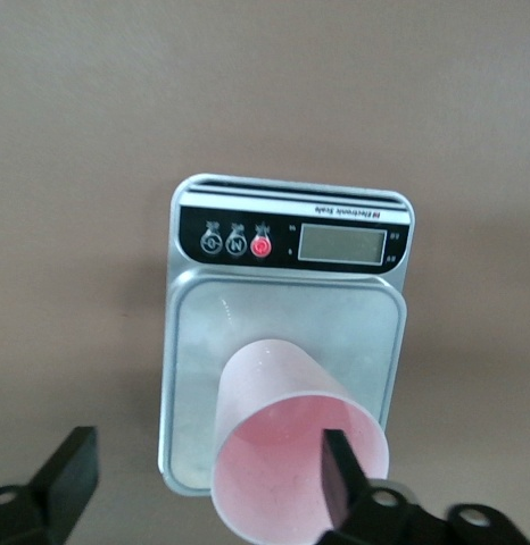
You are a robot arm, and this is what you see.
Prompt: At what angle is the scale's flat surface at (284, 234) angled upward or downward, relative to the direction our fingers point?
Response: 4 deg down

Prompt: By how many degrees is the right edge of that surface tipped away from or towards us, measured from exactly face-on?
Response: 14 deg away

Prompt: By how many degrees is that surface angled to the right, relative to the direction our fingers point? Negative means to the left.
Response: 8

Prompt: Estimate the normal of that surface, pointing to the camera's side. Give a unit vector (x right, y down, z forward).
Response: [0.19, 0.14, -0.97]

